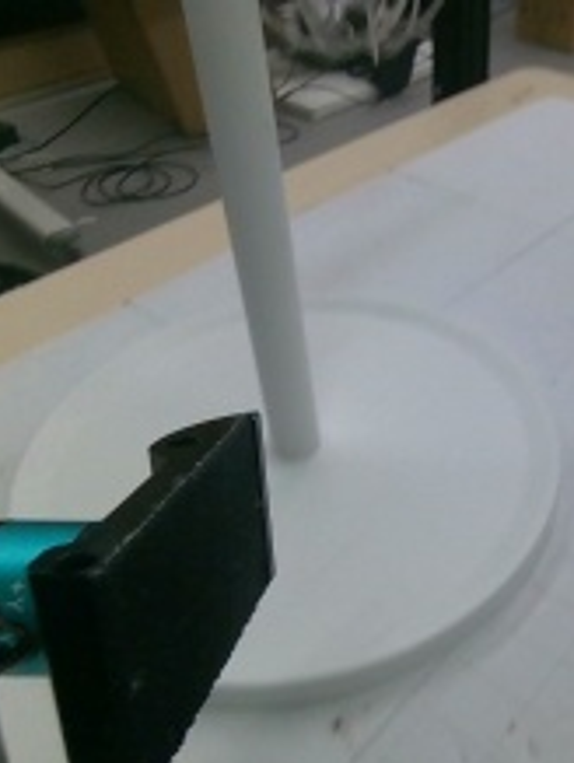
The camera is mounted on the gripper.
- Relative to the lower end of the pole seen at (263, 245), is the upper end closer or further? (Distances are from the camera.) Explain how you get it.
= Ends: upper (223, 0); lower (298, 459)
Axis, lower to upper (right, down, forward): (-0.12, -0.76, -0.63)
Result: Closer.
